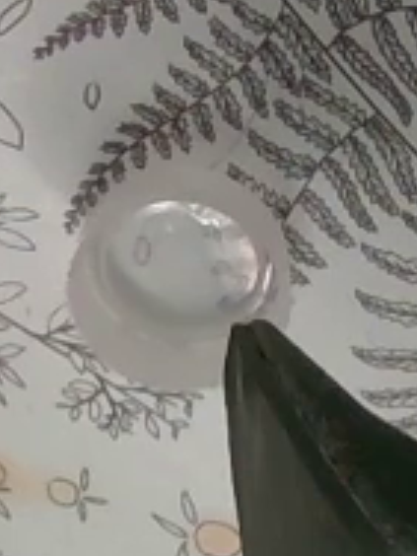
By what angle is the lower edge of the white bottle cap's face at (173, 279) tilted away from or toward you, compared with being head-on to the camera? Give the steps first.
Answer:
Normal (right, down, forward): x=-0.07, y=0.47, z=-0.88
Result: Away by 28°.
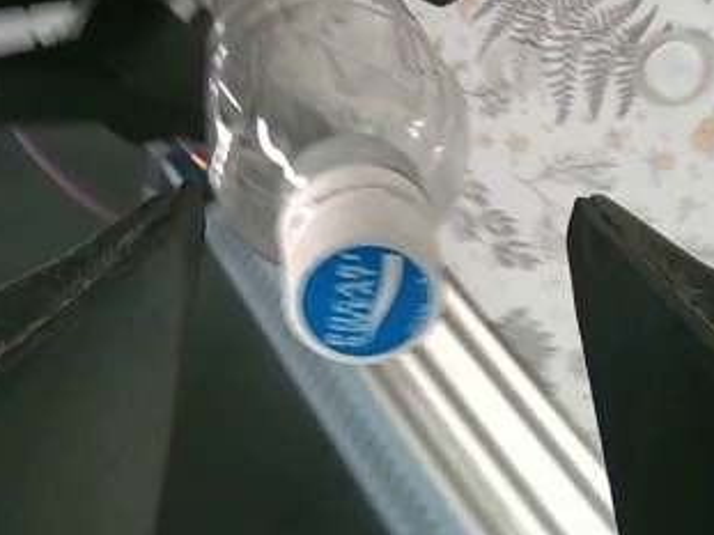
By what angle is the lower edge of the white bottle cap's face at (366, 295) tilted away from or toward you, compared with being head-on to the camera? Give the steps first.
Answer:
Normal (right, down, forward): x=-0.03, y=0.55, z=-0.83
Result: Away by 35°.
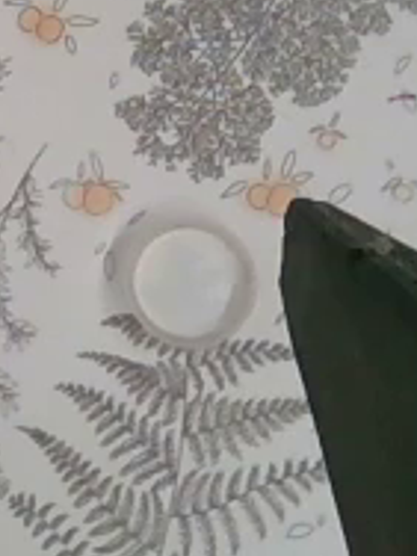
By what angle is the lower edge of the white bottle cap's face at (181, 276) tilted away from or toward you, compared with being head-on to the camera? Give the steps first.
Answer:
Normal (right, down, forward): x=0.02, y=-0.06, z=-1.00
Result: Toward by 3°.
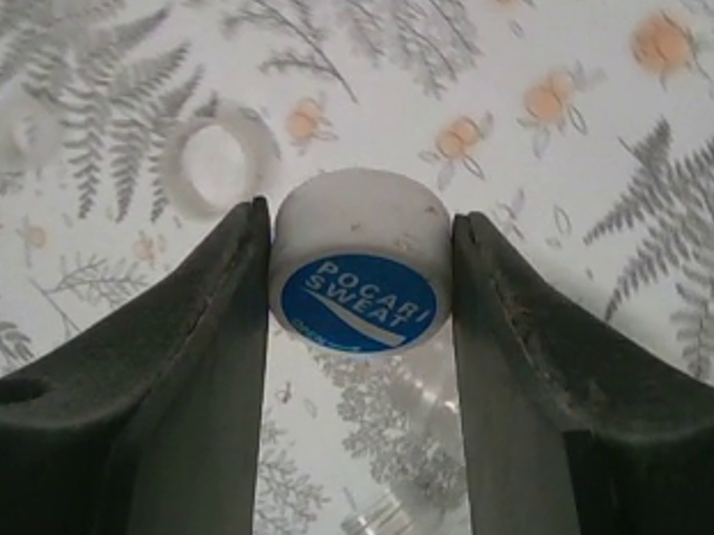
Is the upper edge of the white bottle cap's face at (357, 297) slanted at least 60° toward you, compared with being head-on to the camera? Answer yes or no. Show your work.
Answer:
Normal (right, down, forward): x=-0.03, y=0.71, z=-0.70
Result: No.
